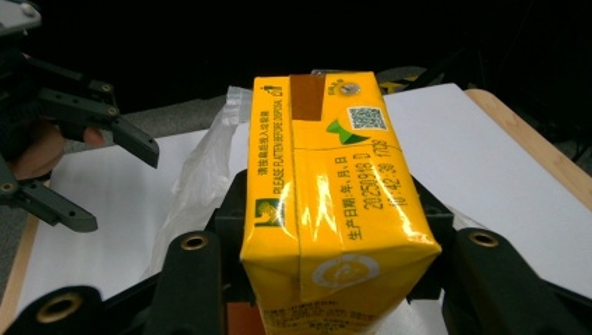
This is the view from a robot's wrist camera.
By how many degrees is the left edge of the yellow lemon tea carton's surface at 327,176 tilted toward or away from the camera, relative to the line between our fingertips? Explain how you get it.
Normal (right, down, forward): x=-0.06, y=-0.62, z=-0.78
Line between the fingertips: x=1.00, y=0.01, z=0.01
Result: away by 4°
